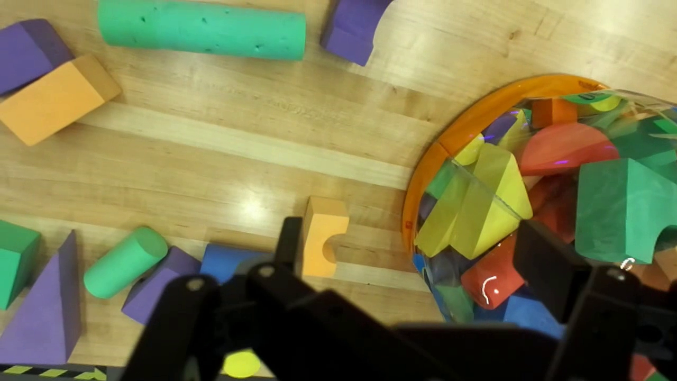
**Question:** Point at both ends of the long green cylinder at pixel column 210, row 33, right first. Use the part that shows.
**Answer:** column 305, row 36 and column 100, row 30

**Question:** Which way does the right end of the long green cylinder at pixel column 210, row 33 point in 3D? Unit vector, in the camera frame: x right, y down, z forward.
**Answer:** (1.00, 0.00, 0.07)

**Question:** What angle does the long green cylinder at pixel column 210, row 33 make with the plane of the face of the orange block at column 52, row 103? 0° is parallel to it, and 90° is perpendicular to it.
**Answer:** 6 deg

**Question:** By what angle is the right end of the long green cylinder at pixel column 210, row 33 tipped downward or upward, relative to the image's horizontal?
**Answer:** Down by 2 deg

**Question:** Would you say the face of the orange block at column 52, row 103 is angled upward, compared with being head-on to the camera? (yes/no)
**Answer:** No

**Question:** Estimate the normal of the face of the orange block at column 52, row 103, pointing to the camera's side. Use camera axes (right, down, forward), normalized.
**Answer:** (0.16, 0.44, -0.89)

